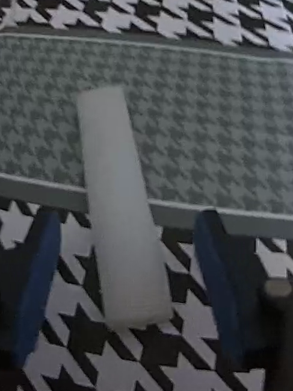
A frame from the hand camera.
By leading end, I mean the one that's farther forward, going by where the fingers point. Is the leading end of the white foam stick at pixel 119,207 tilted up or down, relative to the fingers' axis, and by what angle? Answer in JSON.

{"direction": "up", "degrees": 32}

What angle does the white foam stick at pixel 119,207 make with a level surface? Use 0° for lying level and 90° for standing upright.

0 degrees

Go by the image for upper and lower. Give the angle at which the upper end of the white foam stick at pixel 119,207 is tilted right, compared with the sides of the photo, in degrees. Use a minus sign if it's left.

-10

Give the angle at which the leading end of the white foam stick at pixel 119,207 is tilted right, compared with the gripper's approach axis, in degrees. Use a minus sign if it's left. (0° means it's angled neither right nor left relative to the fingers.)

-11

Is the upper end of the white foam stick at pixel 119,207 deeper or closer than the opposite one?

deeper

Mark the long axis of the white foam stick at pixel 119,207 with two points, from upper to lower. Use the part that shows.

99,88 and 141,326

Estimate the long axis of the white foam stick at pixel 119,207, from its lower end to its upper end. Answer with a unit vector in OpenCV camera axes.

x=-0.19, y=-0.84, z=0.51

